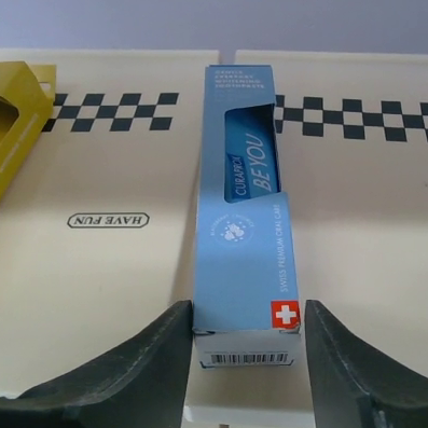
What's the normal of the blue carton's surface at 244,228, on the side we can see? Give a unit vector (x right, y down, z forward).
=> [-0.09, -0.65, -0.76]
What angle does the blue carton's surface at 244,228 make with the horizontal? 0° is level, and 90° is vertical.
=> 0 degrees
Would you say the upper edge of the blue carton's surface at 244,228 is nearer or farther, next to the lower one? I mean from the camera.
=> farther
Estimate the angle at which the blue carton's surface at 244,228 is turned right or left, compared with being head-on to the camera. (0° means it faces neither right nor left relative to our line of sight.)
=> 3 degrees left
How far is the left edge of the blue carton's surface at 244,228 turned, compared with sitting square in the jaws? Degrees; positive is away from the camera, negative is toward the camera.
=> -1
